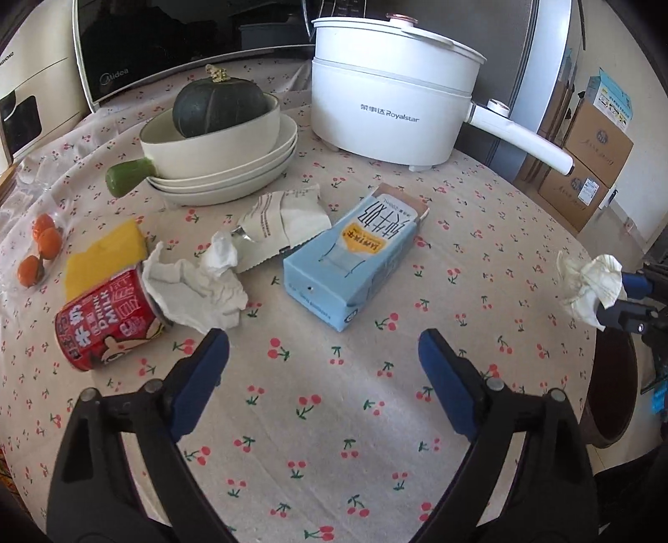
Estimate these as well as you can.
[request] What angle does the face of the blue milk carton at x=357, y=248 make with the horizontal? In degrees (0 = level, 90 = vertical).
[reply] 3°
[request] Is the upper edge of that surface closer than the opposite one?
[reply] no
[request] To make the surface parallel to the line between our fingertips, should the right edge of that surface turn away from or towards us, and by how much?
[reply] turn it 4° towards us
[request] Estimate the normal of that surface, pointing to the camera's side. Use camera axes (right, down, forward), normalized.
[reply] x=0.12, y=-0.60, z=-0.79
